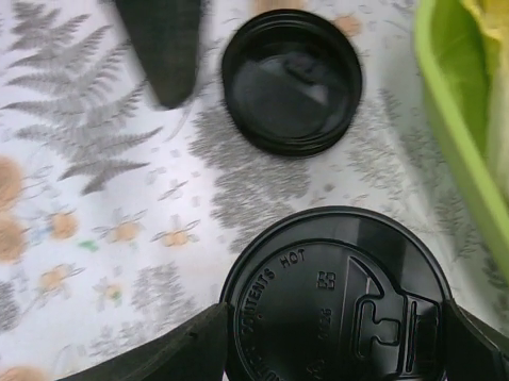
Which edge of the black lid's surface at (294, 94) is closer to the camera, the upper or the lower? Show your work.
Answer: Normal (right, down, forward): [-0.06, -0.27, -0.96]
Result: the lower edge
